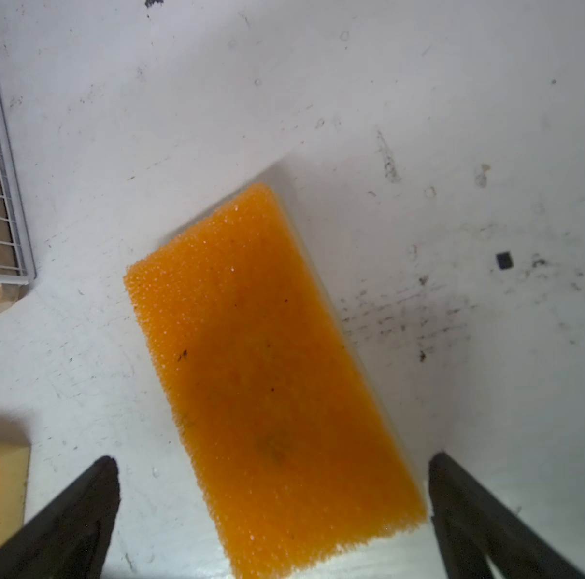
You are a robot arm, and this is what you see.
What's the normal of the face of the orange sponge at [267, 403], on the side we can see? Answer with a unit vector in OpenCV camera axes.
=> x=-0.19, y=-0.11, z=-0.98
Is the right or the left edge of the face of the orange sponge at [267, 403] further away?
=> the left edge
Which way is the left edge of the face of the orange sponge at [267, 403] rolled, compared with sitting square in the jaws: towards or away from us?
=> away from us
